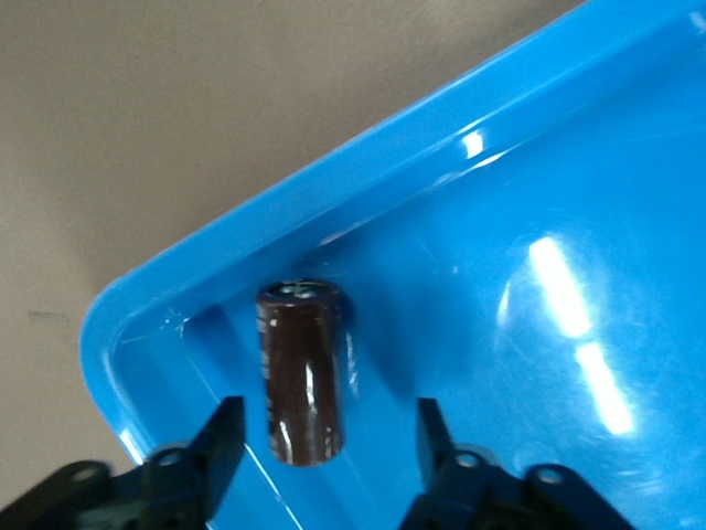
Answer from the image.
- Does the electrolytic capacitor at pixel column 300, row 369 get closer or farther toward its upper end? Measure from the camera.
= Closer.
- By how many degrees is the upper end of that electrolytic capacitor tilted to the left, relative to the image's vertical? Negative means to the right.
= 2
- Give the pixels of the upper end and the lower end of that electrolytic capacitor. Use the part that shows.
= column 297, row 280 and column 305, row 467
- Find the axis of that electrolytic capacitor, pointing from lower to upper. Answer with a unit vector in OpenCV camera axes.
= [-0.01, -0.98, -0.22]
